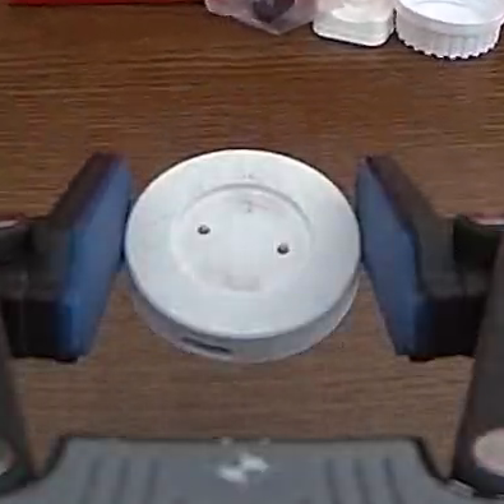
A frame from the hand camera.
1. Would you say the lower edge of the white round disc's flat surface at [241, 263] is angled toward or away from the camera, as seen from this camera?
Toward.
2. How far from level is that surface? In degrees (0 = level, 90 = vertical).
13 deg.
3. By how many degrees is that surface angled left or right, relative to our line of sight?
Left by 1 deg.
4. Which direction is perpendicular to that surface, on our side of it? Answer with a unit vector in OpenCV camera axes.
(-0.01, -0.53, -0.85)
